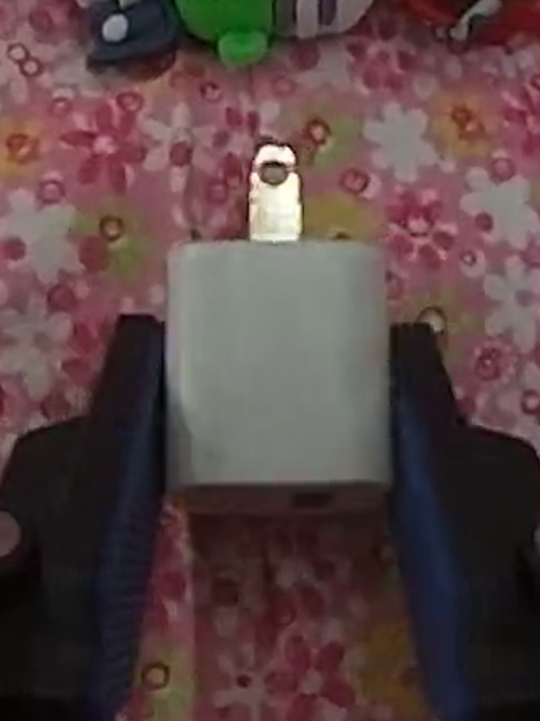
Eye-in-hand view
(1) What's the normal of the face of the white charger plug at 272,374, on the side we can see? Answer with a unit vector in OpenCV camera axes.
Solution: [0.03, -0.28, -0.96]
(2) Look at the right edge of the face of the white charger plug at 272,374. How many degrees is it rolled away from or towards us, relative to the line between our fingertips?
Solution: 0 degrees
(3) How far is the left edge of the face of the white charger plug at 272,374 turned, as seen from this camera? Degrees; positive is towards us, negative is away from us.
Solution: 2
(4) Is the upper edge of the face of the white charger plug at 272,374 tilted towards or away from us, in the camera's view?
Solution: away
